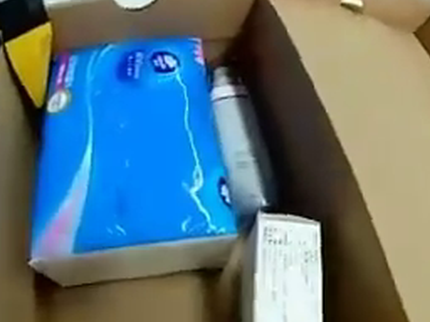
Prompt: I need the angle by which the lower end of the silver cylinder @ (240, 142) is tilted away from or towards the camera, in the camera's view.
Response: Towards by 35°

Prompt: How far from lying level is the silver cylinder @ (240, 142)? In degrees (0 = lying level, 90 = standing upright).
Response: 0°

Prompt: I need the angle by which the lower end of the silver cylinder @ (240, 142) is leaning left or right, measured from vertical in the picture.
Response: Right by 15°

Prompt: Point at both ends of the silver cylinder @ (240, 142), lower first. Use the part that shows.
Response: (260, 218) and (221, 66)

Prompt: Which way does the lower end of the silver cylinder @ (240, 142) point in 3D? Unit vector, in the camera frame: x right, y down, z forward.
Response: (0.18, 0.84, -0.52)

